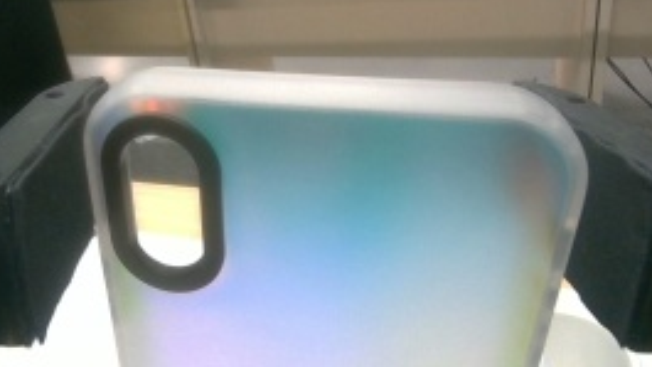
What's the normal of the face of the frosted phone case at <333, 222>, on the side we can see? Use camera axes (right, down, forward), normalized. [0.01, 0.49, -0.87]
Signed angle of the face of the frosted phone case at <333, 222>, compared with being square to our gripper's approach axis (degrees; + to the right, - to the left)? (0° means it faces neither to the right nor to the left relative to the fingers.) -6
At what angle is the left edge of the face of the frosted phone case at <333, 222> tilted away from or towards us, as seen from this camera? towards by 1 deg
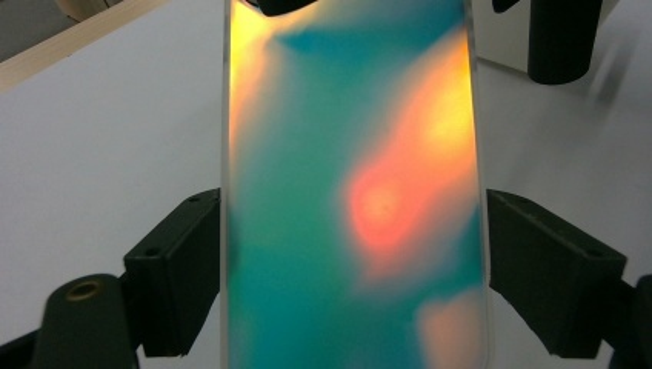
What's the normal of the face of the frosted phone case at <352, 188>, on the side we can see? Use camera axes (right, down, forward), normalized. [0.05, -0.06, -1.00]
